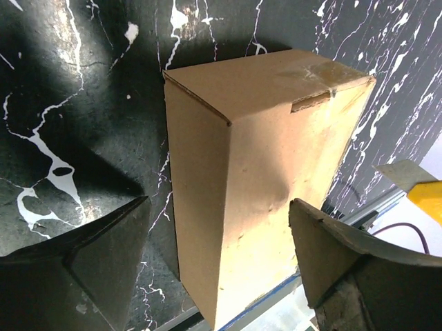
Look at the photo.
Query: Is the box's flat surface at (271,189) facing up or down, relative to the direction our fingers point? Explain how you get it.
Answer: Normal (right, down, forward): x=0.58, y=0.52, z=-0.62
Fingers: x=0.01, y=-0.76, z=0.66
Result: Up.
